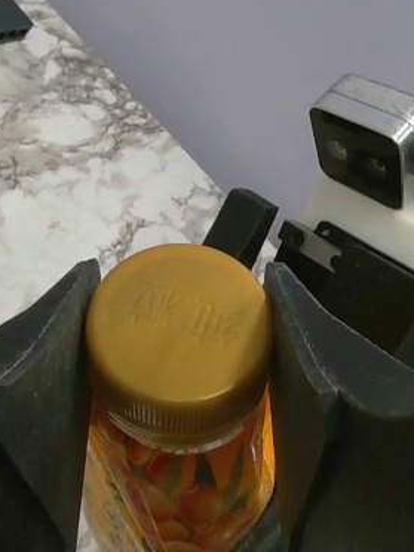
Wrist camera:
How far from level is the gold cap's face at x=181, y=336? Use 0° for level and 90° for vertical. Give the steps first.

Normal (right, down, forward): x=0.02, y=-0.59, z=-0.80
Up: x=0.63, y=-0.47, z=-0.61
Result: 38 degrees.

